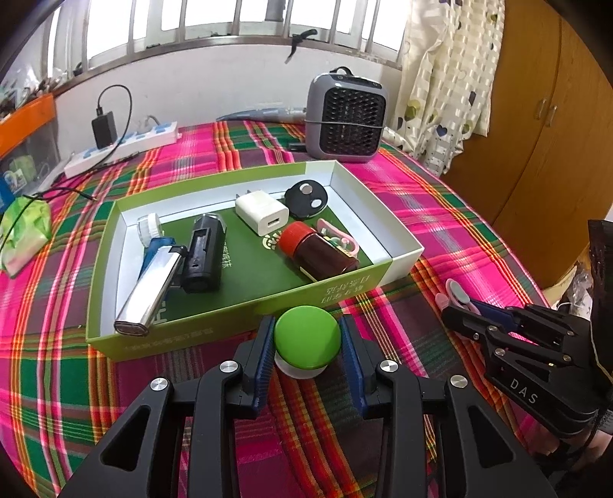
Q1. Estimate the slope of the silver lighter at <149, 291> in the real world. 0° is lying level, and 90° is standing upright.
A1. 16 deg.

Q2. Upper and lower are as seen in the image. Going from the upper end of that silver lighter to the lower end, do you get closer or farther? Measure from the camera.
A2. Closer.

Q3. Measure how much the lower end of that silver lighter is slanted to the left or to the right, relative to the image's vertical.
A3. Left by 28 deg.

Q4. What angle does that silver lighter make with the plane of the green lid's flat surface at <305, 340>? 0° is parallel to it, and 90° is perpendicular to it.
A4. 24 deg.

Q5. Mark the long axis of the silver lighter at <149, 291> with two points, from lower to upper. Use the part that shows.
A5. <126, 338> and <176, 245>

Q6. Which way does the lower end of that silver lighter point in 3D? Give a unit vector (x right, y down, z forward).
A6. (0.13, 0.51, -0.85)

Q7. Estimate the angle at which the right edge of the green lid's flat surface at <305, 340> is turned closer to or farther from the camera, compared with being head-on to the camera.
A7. Farther by 5 deg.

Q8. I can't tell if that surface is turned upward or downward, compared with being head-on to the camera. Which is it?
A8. Up.

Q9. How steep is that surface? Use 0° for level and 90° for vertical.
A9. 9 deg.

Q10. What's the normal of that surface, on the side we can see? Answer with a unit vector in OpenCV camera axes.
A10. (0.09, -0.58, -0.81)

